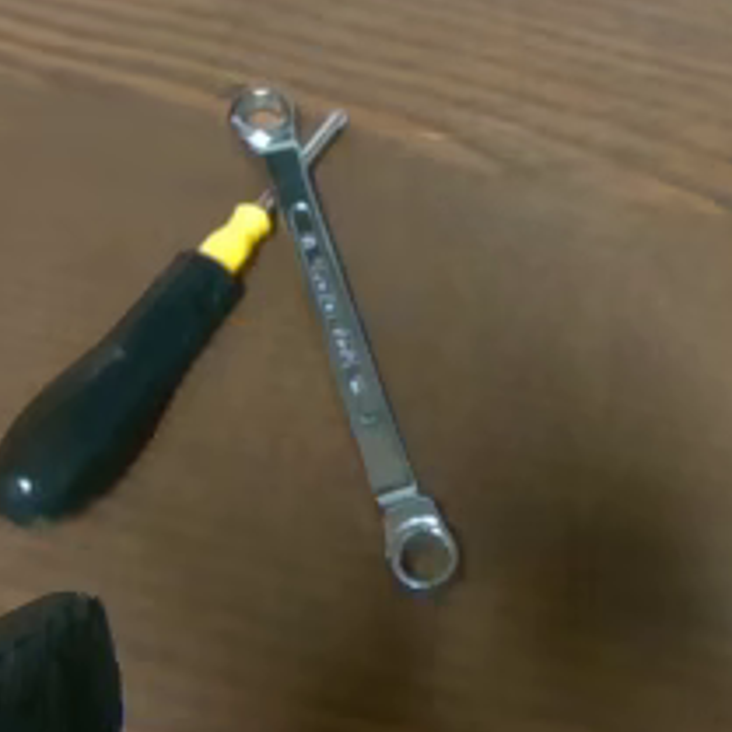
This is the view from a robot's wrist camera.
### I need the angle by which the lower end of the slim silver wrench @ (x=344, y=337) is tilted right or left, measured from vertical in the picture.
right by 19°

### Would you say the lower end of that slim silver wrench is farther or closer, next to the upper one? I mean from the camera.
closer

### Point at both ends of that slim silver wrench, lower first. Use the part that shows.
(x=430, y=589) and (x=258, y=85)

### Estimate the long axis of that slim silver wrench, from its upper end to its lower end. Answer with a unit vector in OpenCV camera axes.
[0.28, 0.81, -0.52]

